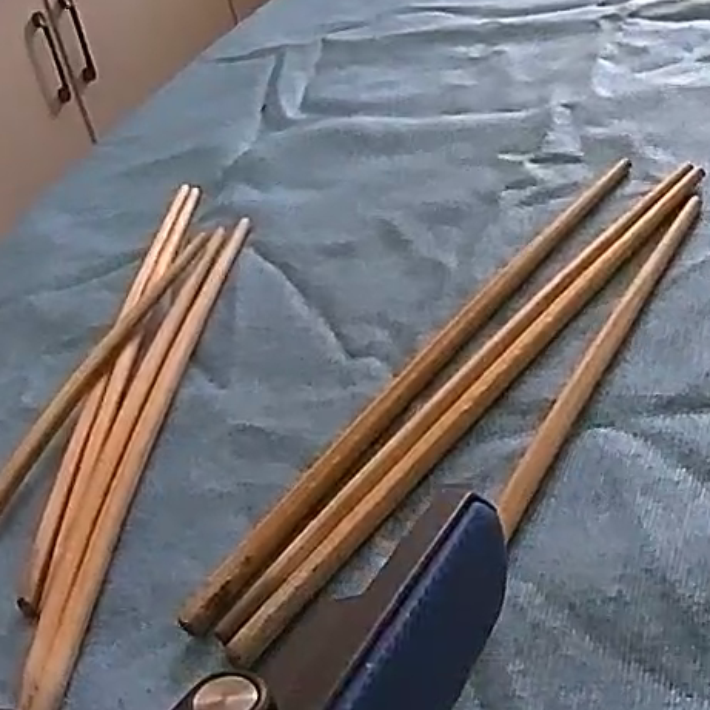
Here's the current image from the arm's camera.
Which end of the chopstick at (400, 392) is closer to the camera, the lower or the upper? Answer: lower
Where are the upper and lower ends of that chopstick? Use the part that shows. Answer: (629, 160) and (189, 632)
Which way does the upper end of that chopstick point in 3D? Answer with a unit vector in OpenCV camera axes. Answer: (0.66, -0.62, 0.43)
